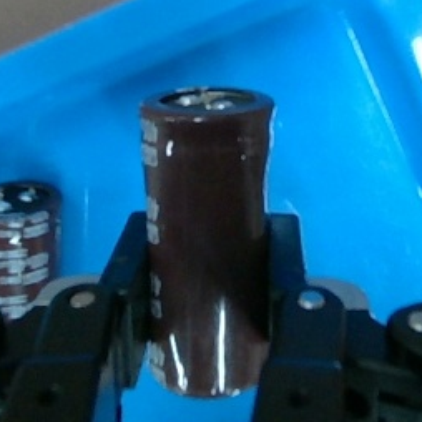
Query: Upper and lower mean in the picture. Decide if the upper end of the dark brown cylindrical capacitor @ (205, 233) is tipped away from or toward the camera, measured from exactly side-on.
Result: Toward the camera.
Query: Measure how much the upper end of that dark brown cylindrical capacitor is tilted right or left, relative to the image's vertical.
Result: 1° left.
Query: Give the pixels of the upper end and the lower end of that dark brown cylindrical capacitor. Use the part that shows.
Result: (203, 88) and (207, 397)
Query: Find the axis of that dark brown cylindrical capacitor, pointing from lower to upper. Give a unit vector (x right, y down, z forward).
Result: x=-0.02, y=-0.95, z=-0.32
